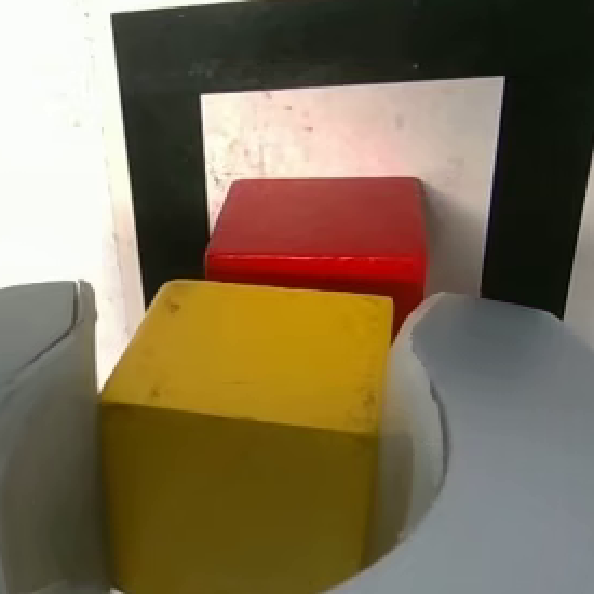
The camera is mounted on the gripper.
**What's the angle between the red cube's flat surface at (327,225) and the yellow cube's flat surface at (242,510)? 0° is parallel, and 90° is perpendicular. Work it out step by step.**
Normal (right, down, forward): (0.00, -0.88, -0.48)
Other normal: (-0.11, 0.34, -0.93)
Result: 81 degrees

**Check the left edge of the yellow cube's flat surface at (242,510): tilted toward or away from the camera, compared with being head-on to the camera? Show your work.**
Normal (right, down, forward): (-0.11, 0.34, -0.93)
Result: Away

